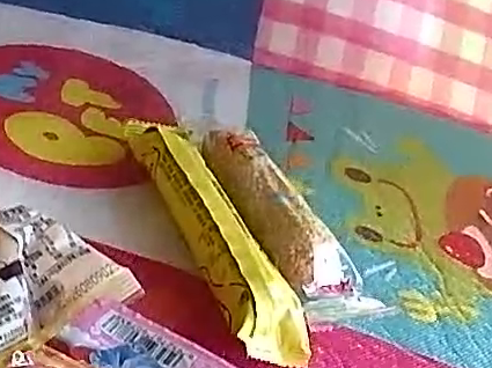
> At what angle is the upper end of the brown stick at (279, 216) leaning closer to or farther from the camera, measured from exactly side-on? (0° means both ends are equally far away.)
farther by 40 degrees
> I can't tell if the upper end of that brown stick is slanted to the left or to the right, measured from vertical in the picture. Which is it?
left
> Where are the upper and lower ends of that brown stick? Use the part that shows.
(212, 127) and (343, 307)
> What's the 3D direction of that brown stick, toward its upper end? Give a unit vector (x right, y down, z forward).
(-0.44, -0.59, 0.68)
